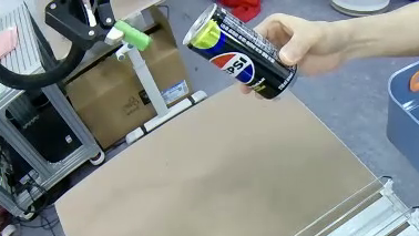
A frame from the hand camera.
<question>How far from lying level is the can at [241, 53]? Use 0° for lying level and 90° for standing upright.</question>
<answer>54 deg</answer>
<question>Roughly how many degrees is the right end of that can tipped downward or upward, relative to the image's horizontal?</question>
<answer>Down by 39 deg</answer>
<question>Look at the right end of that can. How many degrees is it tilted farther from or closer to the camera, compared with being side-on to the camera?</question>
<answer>Farther by 20 deg</answer>
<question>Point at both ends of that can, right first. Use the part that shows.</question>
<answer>[284, 89] and [197, 19]</answer>
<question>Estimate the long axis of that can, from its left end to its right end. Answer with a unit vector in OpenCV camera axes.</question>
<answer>(0.76, 0.53, 0.37)</answer>
